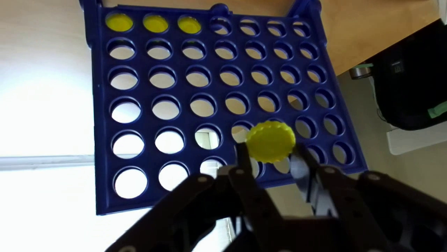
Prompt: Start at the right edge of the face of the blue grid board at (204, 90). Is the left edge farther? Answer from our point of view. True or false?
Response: False.

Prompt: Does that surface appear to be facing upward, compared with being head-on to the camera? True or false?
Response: True.

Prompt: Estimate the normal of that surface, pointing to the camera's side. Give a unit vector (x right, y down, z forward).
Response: [0.24, -0.35, -0.90]

